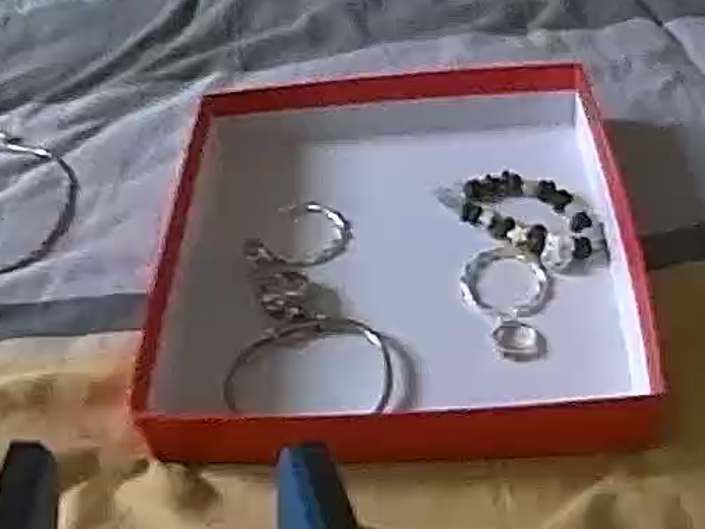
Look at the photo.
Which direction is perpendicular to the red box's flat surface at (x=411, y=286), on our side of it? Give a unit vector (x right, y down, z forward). [-0.08, -0.67, -0.74]
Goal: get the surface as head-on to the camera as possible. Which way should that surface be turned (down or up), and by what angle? Turn it 40 deg down.
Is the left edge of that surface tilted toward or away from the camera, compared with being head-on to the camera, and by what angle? 2 deg away from the camera.
